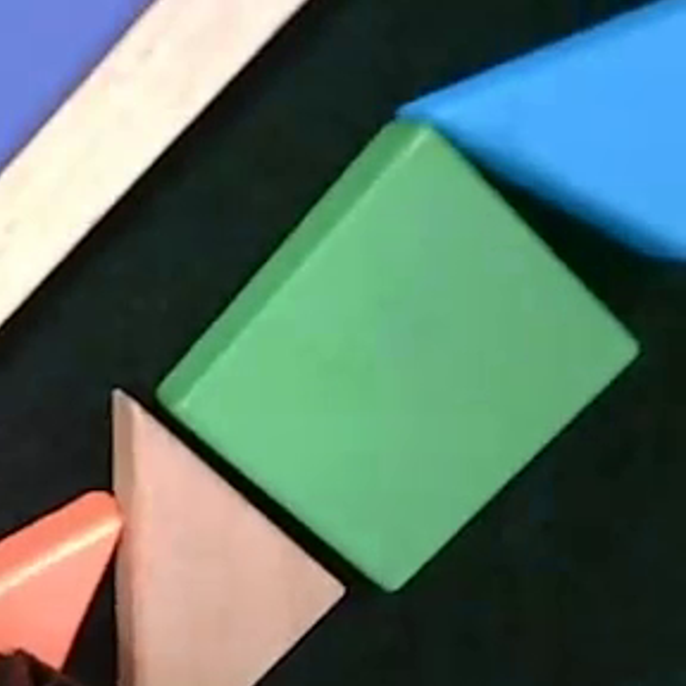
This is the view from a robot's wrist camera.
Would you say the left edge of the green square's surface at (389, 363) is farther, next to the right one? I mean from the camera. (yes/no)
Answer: No.
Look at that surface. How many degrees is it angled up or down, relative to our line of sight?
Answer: Down by 14°.
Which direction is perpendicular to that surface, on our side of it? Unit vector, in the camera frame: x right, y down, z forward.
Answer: (0.39, 0.19, -0.90)
